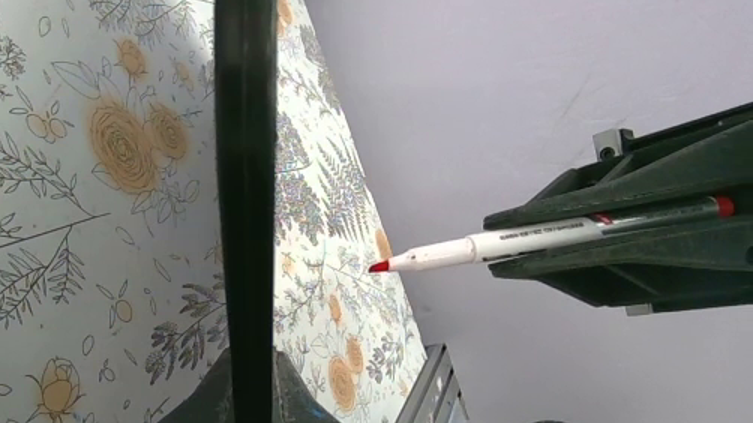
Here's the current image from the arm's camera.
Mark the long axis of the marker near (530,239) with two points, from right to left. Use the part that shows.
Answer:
(732,201) and (369,269)
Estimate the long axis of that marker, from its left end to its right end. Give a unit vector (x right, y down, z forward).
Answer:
[0.95, -0.16, 0.28]
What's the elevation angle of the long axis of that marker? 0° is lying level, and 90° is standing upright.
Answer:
57 degrees
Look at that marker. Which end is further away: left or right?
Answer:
Right
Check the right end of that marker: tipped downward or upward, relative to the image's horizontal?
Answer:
Up
